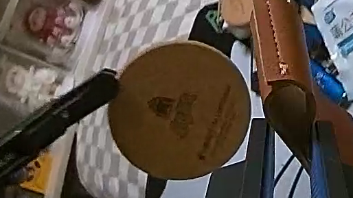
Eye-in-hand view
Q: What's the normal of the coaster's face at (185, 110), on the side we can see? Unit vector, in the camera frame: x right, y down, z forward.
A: (0.15, 0.26, -0.95)
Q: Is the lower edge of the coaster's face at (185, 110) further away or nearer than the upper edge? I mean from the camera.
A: further away
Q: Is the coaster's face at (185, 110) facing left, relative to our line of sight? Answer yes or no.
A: no
